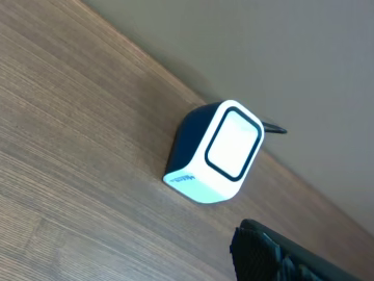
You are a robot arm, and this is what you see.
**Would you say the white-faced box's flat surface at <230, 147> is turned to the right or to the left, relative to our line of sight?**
To the right

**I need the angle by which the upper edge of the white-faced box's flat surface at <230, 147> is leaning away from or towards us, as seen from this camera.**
7° towards us

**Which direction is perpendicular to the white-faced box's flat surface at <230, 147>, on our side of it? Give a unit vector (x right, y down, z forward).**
(0.60, 0.08, -0.79)

